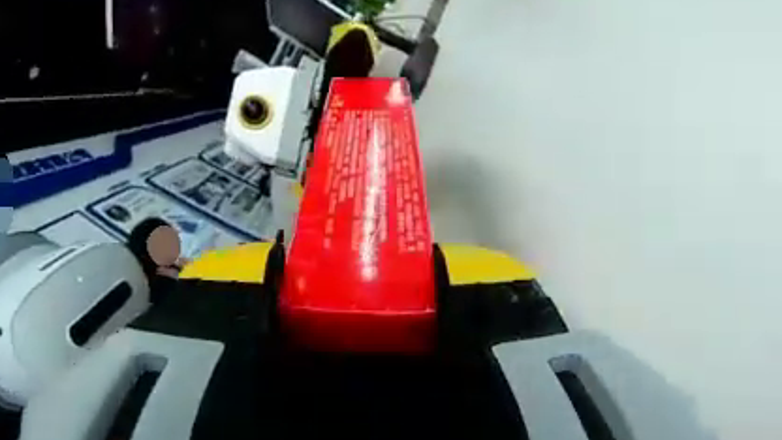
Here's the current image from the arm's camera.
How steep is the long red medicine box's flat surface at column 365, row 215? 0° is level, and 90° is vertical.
68°
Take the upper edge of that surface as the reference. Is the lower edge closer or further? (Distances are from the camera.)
closer
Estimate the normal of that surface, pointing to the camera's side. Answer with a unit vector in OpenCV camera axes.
[0.07, -0.72, -0.69]
